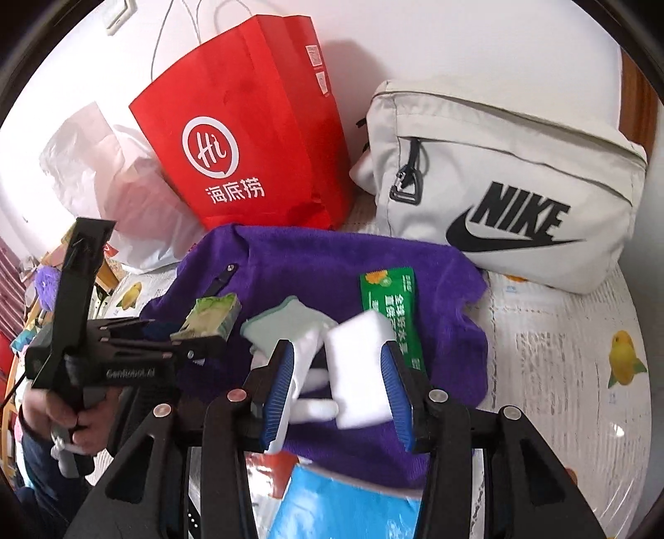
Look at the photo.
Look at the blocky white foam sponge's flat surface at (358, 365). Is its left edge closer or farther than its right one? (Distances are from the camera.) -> farther
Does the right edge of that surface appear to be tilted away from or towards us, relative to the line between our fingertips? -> towards
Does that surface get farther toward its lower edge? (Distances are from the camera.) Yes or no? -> no
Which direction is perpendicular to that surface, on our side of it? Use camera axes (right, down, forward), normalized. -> x=-0.59, y=-0.48, z=-0.65
